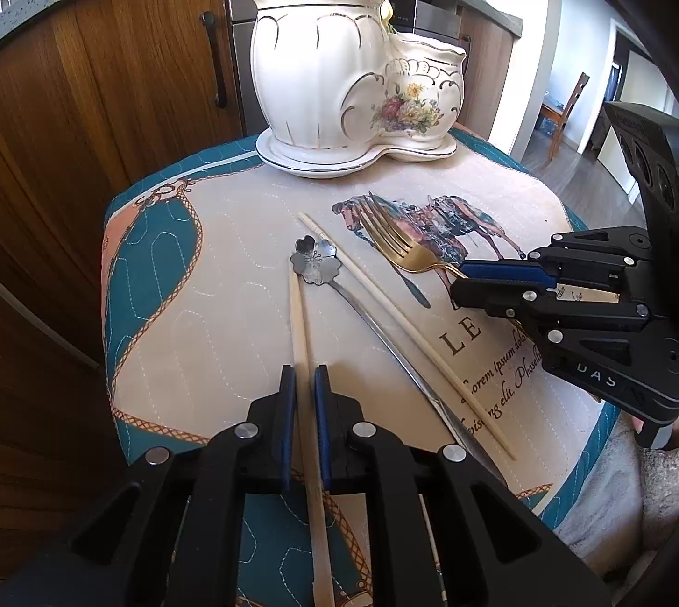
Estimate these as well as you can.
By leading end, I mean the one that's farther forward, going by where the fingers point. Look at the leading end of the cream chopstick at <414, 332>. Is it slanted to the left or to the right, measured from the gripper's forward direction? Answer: Left.
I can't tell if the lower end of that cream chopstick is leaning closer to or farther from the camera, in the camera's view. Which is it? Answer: Closer.
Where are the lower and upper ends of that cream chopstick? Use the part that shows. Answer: <515, 459> and <298, 214>
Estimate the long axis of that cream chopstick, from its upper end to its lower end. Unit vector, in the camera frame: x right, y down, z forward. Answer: (0.61, 0.70, -0.37)
